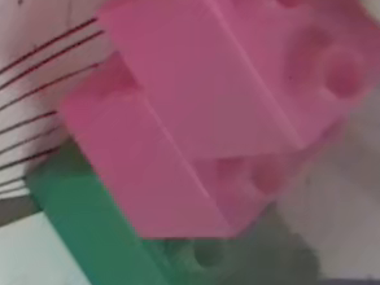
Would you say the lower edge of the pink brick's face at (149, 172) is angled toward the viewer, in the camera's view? no
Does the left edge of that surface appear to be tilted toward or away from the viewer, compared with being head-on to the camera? away from the viewer
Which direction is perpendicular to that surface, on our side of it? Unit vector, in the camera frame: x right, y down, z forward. [-0.45, 0.55, -0.70]
